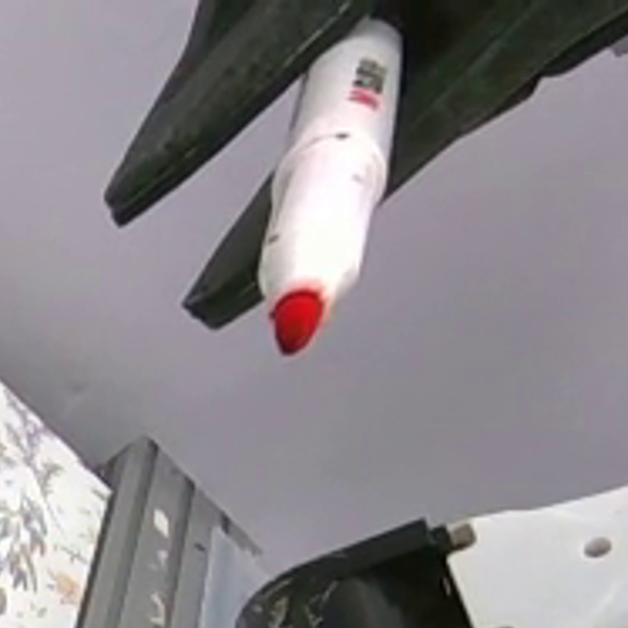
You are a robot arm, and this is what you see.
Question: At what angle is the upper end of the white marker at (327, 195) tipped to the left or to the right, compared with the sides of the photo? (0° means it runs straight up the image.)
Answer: 14 deg right.

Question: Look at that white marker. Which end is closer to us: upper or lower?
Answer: Lower.

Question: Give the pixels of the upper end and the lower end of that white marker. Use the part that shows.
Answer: (370, 21) and (289, 351)

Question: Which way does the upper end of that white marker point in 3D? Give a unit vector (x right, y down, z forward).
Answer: (0.07, -0.45, 0.89)

